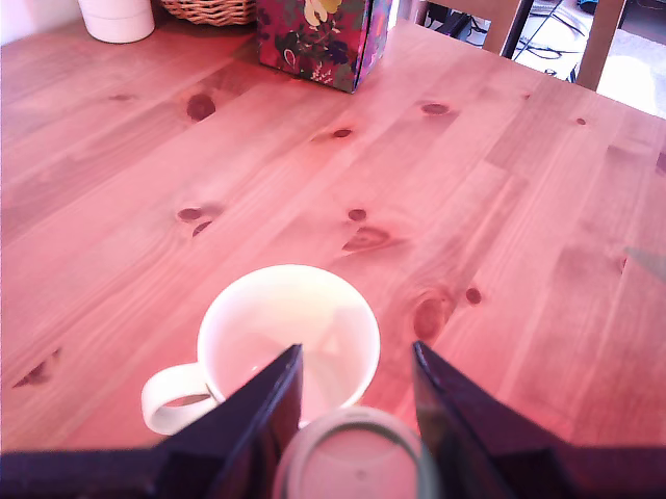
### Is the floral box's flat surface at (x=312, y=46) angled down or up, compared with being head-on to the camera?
Down

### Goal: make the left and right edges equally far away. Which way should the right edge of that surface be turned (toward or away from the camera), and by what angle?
Turn it away from the camera by 26°

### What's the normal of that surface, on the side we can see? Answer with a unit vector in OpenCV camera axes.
x=-0.38, y=0.65, z=-0.65

